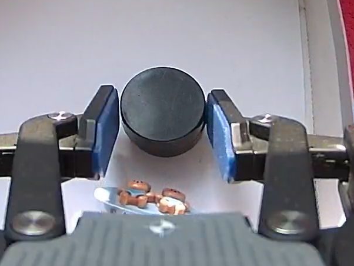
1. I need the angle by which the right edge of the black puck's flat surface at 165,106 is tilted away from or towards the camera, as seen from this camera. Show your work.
Normal (right, down, forward): (0.00, -0.35, -0.94)
Result: towards by 2°
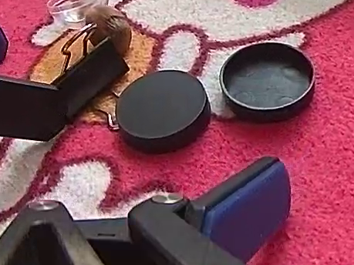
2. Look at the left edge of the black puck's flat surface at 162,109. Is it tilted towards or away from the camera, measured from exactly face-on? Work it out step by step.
Normal (right, down, forward): (-0.26, -0.68, -0.69)
Result: away
